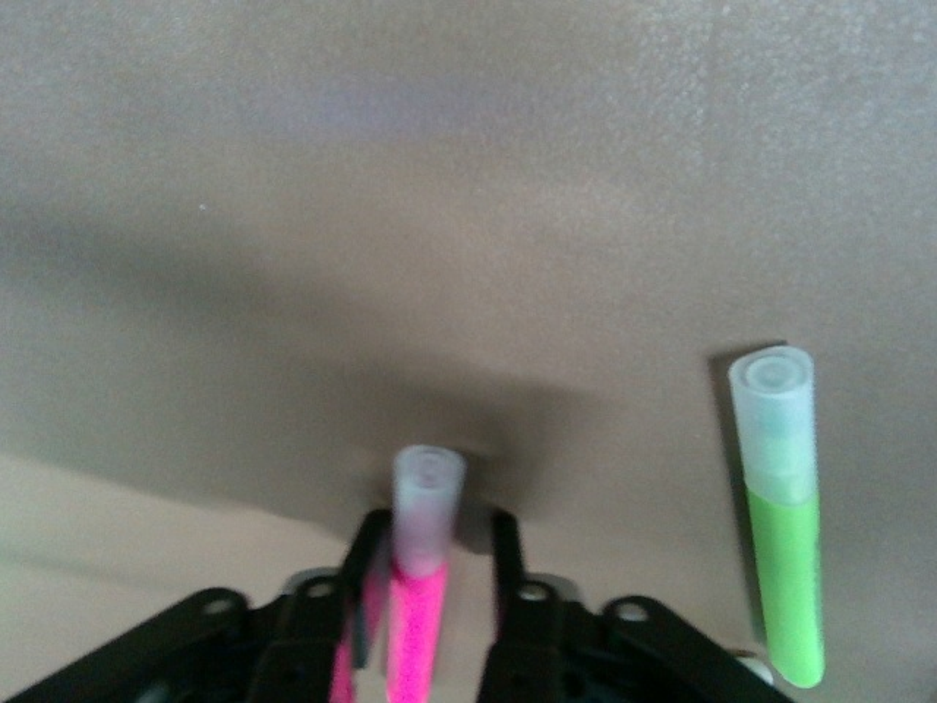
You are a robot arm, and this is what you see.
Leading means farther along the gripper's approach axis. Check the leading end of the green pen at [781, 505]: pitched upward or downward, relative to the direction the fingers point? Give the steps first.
Ends: lower [801, 686]; upper [764, 347]
Axis, upper to lower (right, down, forward): x=0.36, y=0.78, z=0.52
Fingers: x=0.01, y=-0.08, z=1.00
Result: downward
